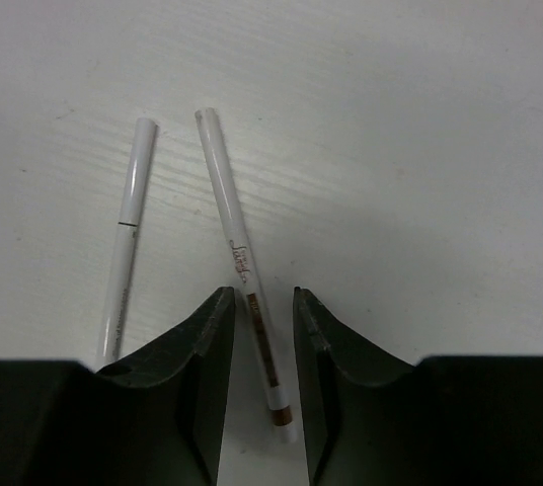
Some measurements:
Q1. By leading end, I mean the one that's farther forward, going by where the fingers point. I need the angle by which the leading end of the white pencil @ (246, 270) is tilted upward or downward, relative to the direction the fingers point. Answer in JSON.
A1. {"direction": "up", "degrees": 41}

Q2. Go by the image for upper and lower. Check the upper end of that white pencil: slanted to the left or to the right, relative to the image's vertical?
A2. left

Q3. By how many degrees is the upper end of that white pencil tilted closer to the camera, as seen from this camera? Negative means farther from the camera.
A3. 3

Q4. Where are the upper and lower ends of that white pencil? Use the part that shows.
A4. (205, 108) and (289, 440)

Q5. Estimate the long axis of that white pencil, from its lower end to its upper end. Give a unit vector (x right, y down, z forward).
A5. x=-0.25, y=-0.97, z=0.00

